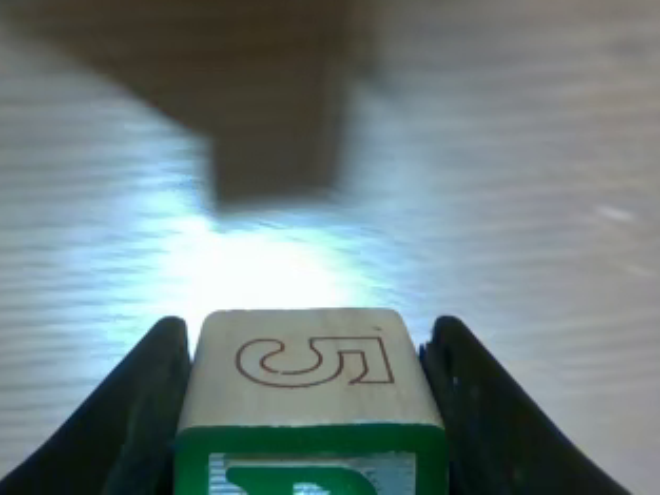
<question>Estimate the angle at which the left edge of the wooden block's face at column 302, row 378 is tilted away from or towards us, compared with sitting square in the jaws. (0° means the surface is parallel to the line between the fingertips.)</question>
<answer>away from us by 2 deg</answer>
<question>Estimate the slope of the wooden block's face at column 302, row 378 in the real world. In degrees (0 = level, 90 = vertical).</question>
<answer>80 deg</answer>
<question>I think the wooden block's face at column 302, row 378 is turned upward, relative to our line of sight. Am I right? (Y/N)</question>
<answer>Y</answer>
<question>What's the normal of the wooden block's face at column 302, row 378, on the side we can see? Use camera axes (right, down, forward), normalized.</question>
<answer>x=0.00, y=-0.92, z=-0.38</answer>
